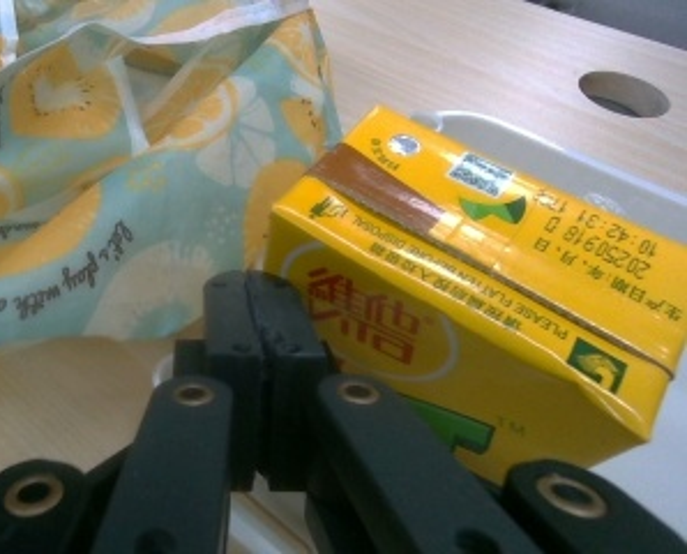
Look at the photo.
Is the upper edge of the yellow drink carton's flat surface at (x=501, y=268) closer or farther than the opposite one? farther
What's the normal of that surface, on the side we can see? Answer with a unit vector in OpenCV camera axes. [0.21, -0.49, -0.84]
